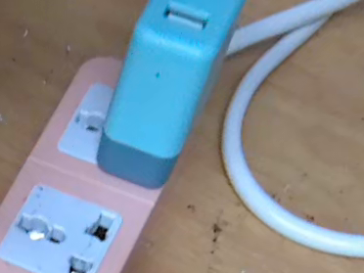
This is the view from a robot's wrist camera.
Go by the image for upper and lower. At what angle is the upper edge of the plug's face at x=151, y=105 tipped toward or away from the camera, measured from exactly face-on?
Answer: 34 degrees toward the camera
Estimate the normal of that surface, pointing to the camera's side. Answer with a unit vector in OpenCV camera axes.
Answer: [-0.26, 0.55, -0.79]
